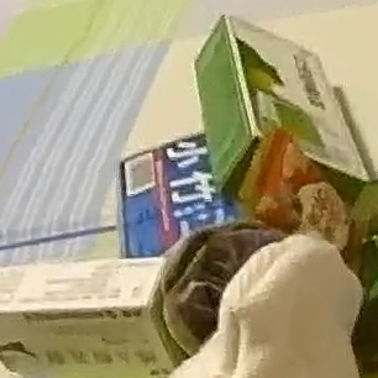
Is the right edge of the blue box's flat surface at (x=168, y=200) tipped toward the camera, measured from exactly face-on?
Yes.

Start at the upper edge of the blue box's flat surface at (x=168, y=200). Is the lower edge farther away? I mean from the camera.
No.

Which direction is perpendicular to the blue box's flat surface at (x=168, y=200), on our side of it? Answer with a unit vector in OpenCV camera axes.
(-0.35, -0.73, -0.58)

